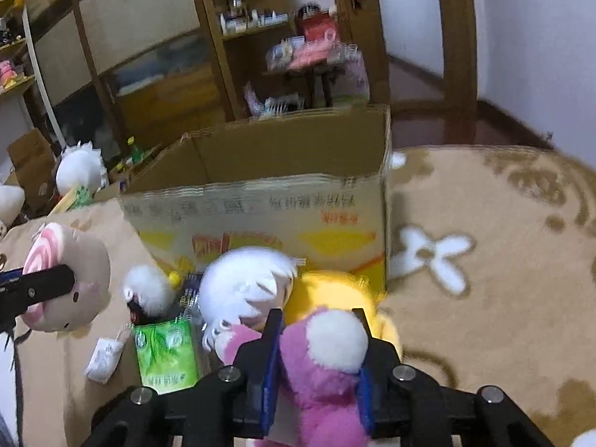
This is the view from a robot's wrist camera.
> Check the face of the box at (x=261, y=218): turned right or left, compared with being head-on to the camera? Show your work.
Normal (right, down, forward): [-0.25, 0.66, -0.71]
Result: Left.
